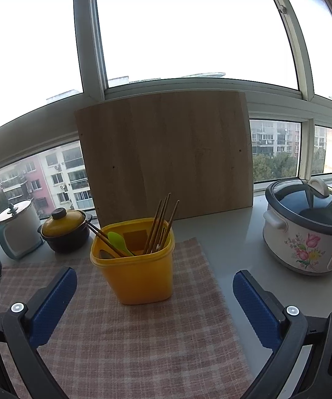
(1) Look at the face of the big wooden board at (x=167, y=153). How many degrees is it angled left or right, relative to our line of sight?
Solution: 8 degrees right
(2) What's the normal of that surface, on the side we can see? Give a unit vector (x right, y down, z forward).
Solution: (0.13, 0.29, -0.95)
